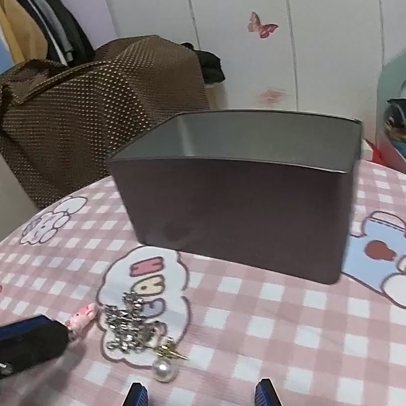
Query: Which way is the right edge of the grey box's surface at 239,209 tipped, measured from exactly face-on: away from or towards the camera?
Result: towards
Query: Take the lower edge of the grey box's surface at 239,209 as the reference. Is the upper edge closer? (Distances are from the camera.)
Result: yes
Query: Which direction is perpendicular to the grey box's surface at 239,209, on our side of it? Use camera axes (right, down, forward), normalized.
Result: [-0.45, 0.53, -0.72]
